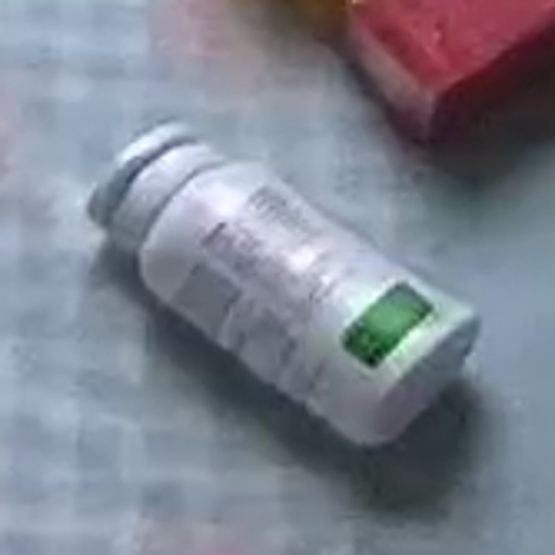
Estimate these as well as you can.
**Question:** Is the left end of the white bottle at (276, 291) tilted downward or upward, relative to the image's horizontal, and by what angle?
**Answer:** up by 38 deg

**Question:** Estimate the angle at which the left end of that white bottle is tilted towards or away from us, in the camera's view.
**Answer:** away by 19 deg

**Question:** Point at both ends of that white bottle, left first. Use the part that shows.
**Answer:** (115, 161) and (442, 414)

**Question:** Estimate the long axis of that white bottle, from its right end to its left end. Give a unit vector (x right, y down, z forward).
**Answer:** (-0.71, -0.62, 0.33)

